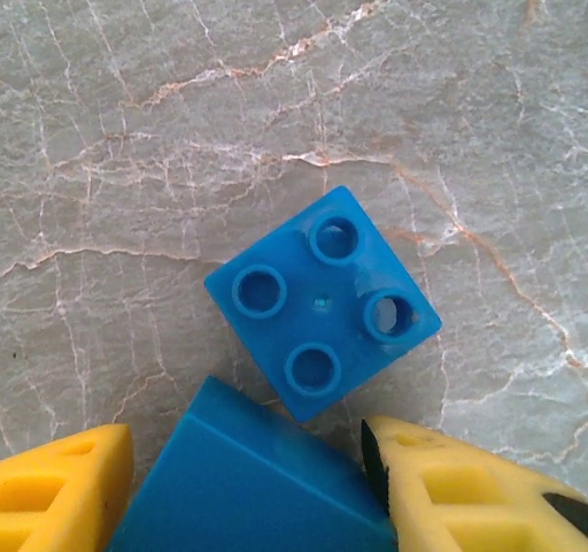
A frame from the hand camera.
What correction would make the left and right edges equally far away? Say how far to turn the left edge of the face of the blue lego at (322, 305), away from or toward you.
Turn it away from me by 8°
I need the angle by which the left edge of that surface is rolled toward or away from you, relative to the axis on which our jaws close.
0°
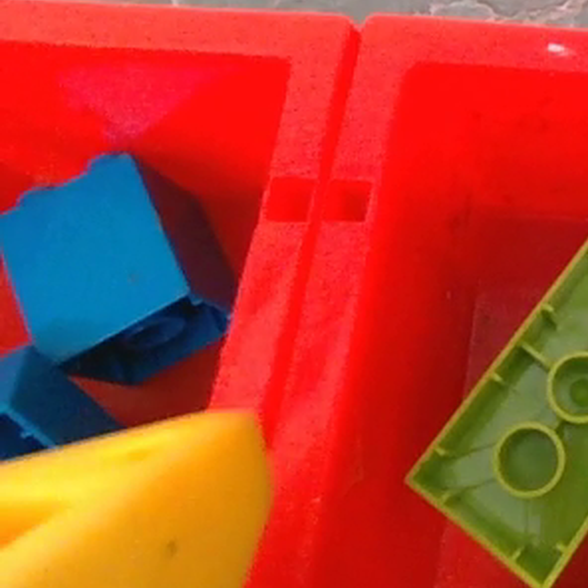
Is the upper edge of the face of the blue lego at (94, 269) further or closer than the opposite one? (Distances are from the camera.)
Further
